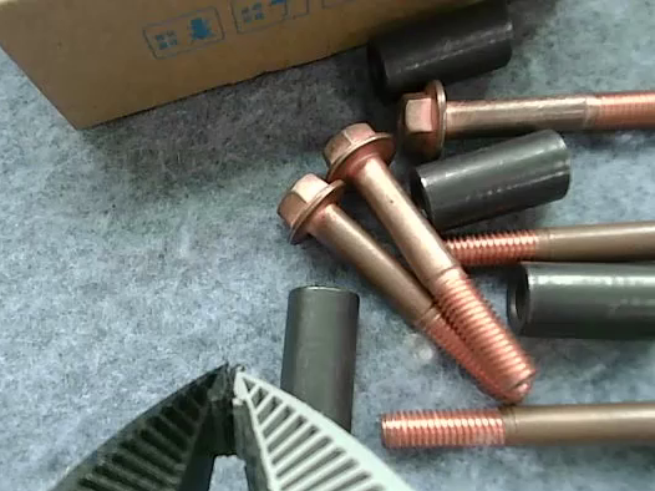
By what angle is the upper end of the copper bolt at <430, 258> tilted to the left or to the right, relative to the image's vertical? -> Left by 35 degrees.
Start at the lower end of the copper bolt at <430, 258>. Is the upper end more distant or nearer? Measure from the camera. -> More distant.
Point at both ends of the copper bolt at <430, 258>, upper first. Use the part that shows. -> <342, 130> and <524, 395>
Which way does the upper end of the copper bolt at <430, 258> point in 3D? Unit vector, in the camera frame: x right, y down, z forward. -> x=-0.50, y=-0.80, z=0.32
